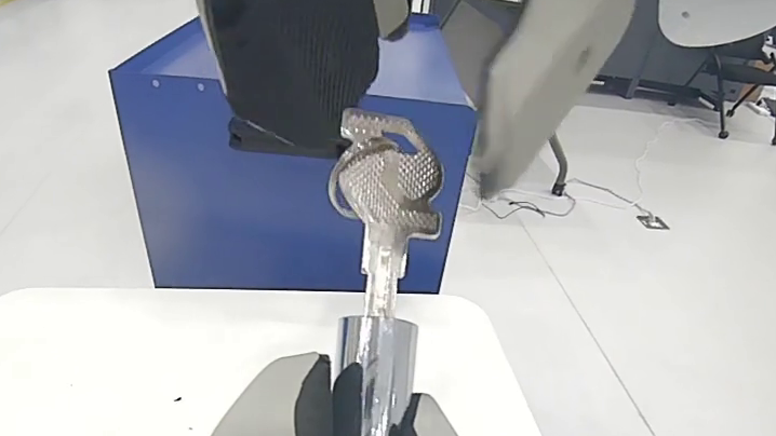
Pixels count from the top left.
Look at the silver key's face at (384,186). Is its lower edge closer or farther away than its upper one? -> Closer.
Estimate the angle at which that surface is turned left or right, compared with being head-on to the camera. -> 13 degrees left.
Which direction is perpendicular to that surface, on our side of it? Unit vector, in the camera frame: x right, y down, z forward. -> (-0.22, -0.17, -0.96)
